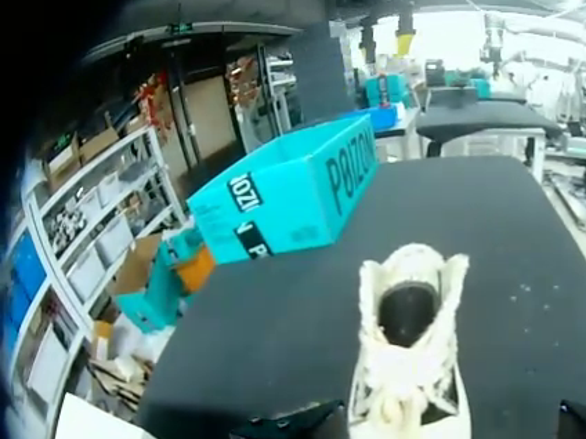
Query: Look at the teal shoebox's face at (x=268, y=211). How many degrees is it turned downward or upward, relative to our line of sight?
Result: Down by 31°.
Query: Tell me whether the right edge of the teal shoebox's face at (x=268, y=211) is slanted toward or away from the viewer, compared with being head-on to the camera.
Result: Toward.
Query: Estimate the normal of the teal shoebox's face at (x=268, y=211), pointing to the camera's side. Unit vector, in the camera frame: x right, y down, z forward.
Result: [-0.38, 0.49, -0.79]
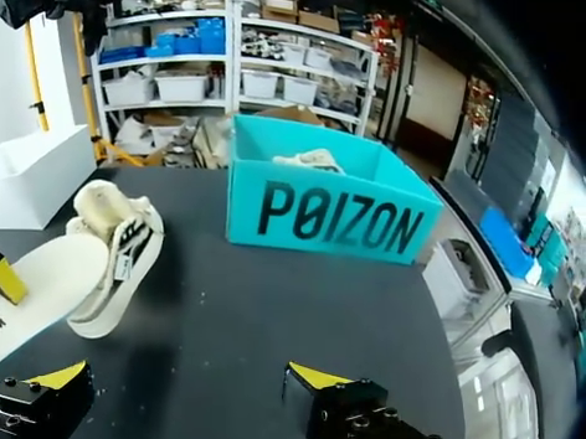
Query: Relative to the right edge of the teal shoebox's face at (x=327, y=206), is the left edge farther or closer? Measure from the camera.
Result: Closer.
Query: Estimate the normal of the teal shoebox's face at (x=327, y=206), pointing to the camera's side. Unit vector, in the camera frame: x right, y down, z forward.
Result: [0.15, 0.58, -0.80]
